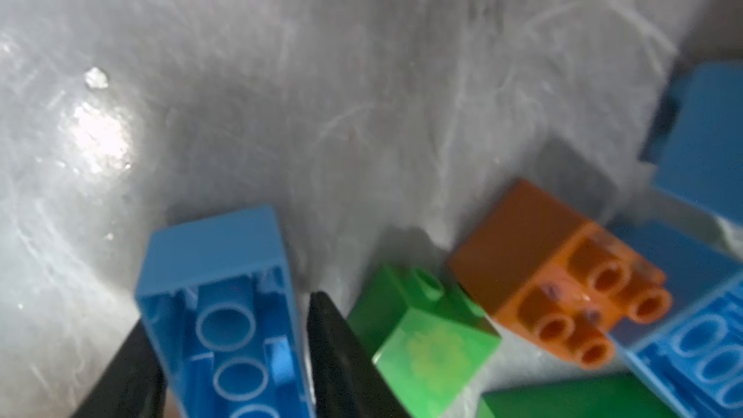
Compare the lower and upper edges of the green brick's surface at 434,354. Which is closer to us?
Upper

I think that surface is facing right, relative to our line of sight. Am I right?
Yes

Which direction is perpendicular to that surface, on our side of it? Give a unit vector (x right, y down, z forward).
x=0.37, y=0.54, z=-0.76

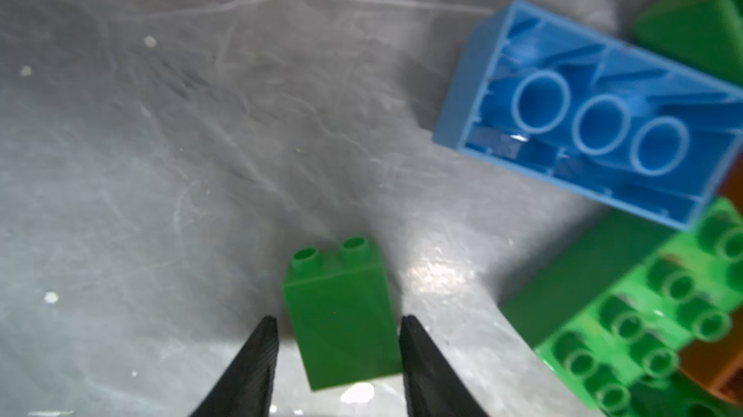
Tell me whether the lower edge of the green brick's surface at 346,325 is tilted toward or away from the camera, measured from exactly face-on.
Away

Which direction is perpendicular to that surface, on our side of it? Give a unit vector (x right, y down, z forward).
x=0.11, y=0.32, z=-0.94

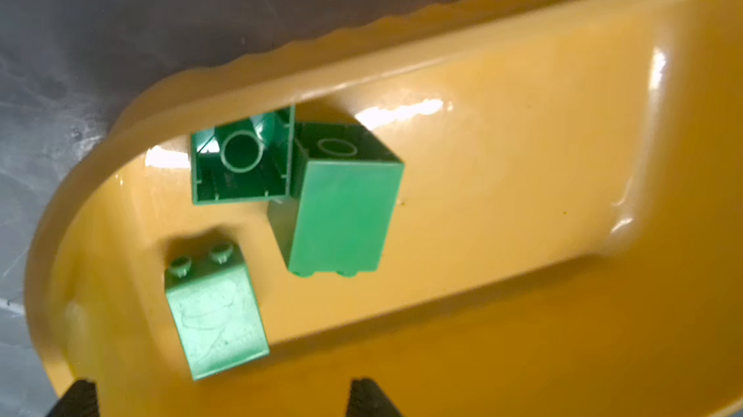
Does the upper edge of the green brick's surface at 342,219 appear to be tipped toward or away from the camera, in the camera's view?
Toward

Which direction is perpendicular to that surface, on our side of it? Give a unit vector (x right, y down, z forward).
x=0.39, y=0.53, z=-0.76

